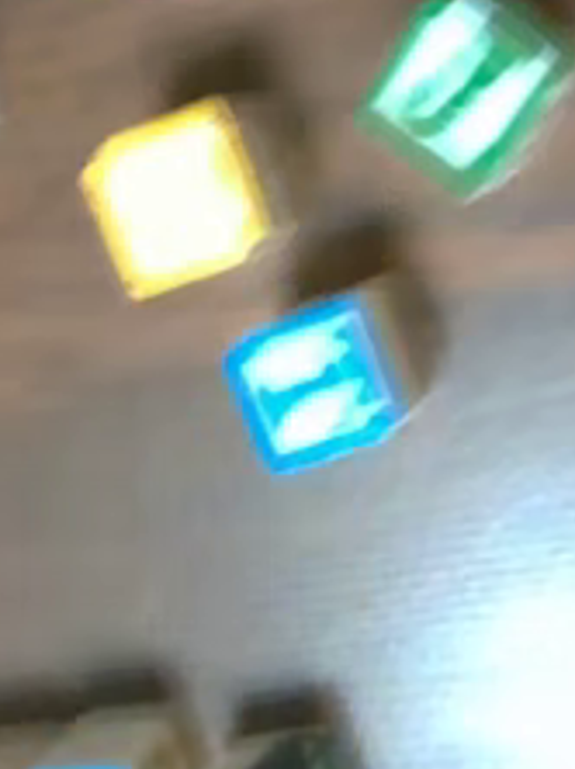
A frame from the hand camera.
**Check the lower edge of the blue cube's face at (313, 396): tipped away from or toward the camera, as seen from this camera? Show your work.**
Normal (right, down, forward): x=-0.36, y=0.25, z=-0.90
Result: Away

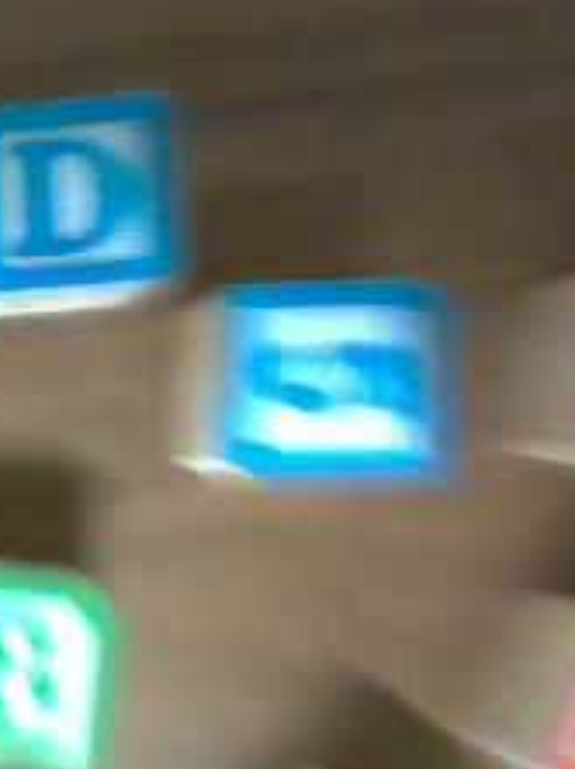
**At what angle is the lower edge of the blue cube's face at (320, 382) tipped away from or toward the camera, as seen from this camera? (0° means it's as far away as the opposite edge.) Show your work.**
Normal (right, down, forward): x=0.27, y=-0.07, z=-0.96
Result: Toward by 4 degrees

